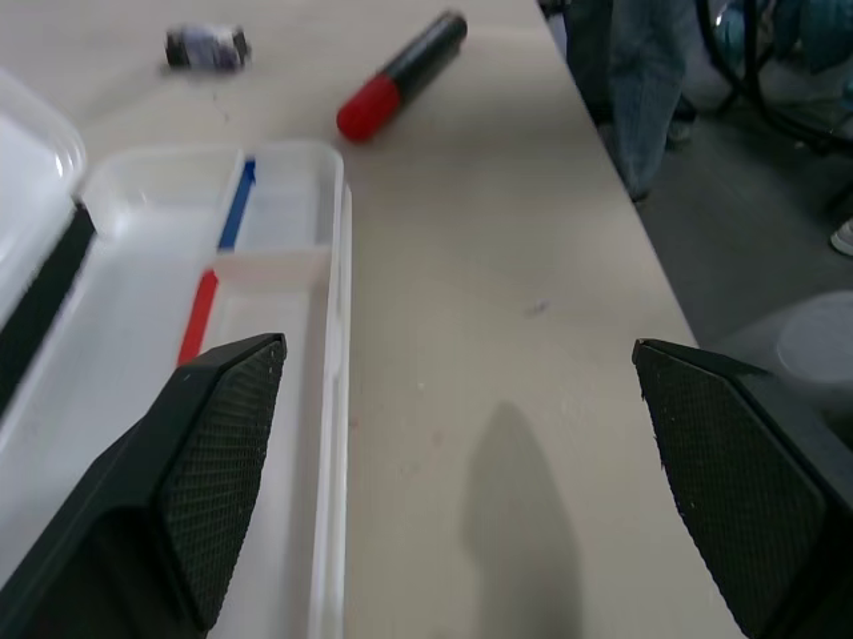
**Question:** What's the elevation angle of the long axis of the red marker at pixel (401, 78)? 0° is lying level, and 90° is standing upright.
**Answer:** 3°

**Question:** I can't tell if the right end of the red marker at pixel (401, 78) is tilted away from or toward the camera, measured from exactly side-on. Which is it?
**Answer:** Away

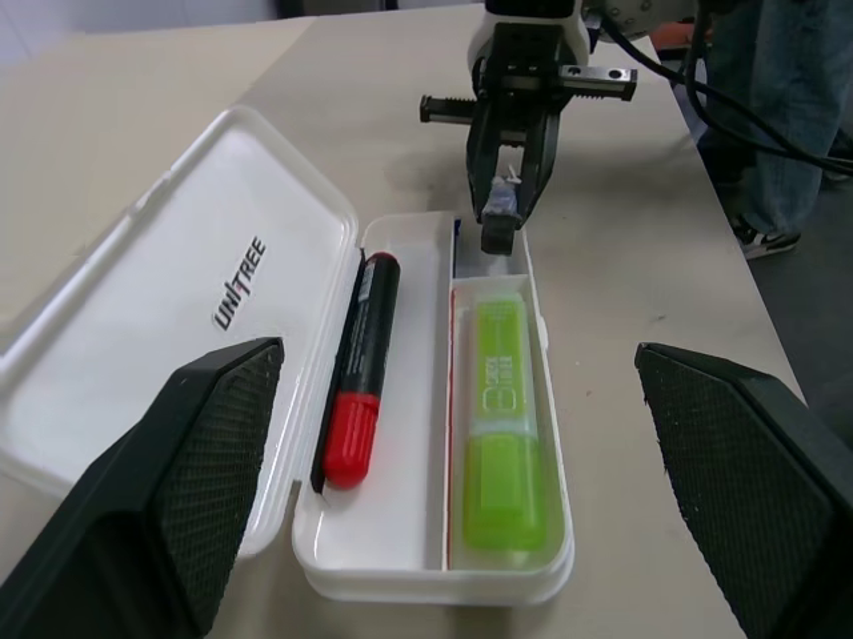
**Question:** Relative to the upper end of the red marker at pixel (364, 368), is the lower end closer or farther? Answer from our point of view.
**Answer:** Closer

